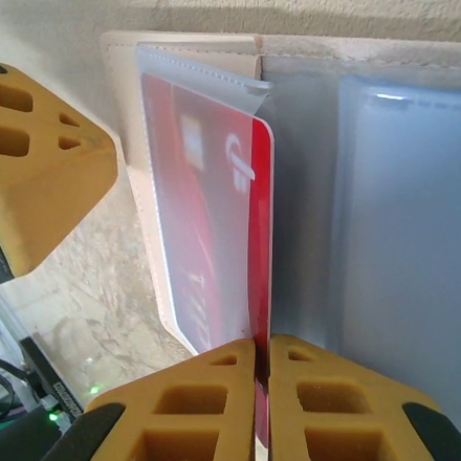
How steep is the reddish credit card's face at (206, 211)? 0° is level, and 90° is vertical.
11°
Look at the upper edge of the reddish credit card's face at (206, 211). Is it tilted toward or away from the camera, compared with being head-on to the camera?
toward
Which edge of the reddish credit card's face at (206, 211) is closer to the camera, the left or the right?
right
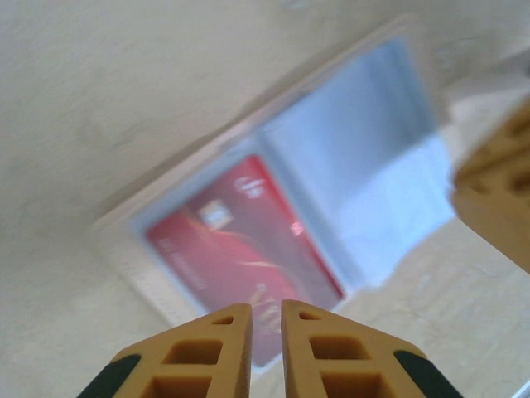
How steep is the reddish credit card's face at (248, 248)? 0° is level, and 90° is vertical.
2°
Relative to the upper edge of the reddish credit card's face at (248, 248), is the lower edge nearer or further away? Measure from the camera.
further away
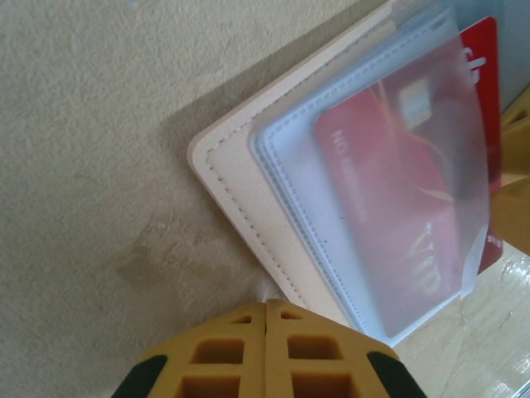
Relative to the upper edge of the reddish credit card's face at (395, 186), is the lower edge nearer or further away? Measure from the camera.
further away
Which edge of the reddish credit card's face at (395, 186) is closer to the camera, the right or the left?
left
